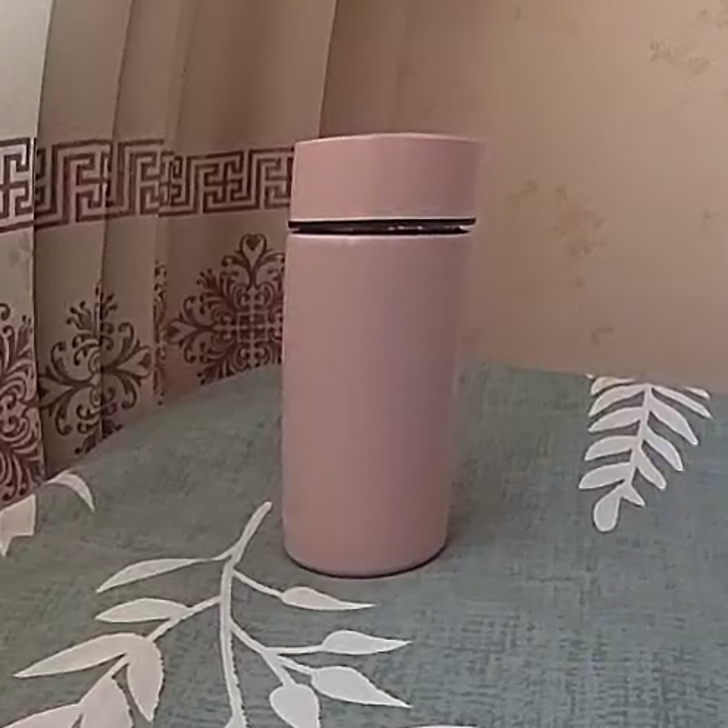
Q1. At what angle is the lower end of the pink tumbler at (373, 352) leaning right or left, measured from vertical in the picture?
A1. Left by 3 deg.

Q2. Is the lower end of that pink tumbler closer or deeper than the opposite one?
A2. Deeper.

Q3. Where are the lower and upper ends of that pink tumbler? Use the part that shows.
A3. (367, 575) and (392, 133)

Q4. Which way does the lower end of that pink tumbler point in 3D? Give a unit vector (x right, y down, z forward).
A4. x=-0.01, y=0.97, z=0.24

